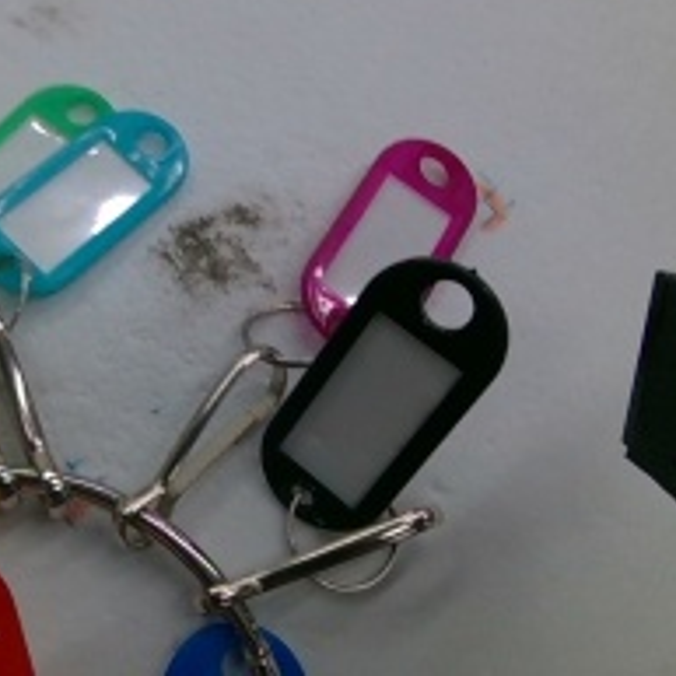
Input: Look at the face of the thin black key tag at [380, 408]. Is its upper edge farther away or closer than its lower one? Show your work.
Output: Normal (right, down, forward): (-0.29, 0.24, -0.93)
Result: Closer.
